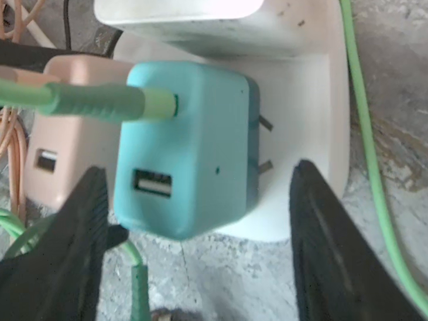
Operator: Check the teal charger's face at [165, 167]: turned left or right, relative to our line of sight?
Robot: left
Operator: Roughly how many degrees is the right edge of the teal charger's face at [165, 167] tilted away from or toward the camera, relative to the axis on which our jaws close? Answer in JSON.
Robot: {"direction": "toward", "degrees": 30}
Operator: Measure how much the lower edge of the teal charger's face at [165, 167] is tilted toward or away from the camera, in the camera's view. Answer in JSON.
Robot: {"direction": "away", "degrees": 6}
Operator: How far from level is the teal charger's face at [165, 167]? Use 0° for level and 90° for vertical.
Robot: 4°
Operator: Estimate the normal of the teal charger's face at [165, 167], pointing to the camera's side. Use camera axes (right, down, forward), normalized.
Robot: x=-0.45, y=0.09, z=-0.89
